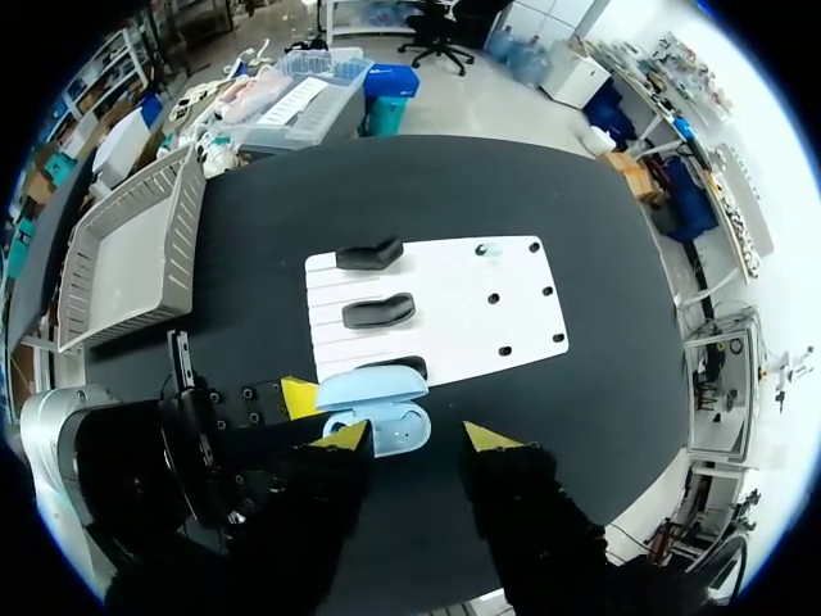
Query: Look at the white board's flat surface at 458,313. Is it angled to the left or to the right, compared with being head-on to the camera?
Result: right
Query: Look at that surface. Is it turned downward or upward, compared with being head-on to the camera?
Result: up
